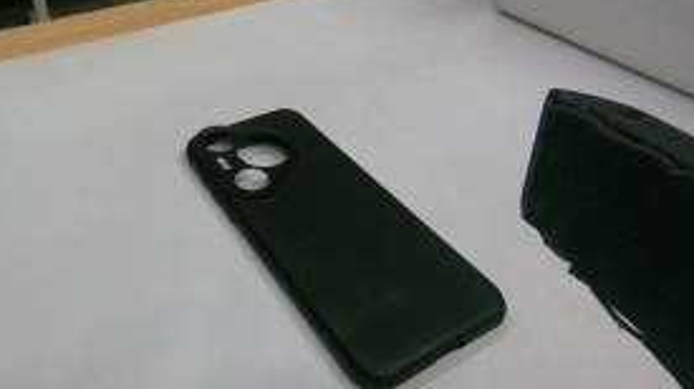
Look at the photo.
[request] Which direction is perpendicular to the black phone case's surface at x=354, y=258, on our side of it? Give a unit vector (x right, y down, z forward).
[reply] x=0.14, y=-0.72, z=-0.68
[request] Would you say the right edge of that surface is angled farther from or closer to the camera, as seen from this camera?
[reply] Farther from the camera
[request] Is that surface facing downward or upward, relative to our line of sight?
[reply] Upward
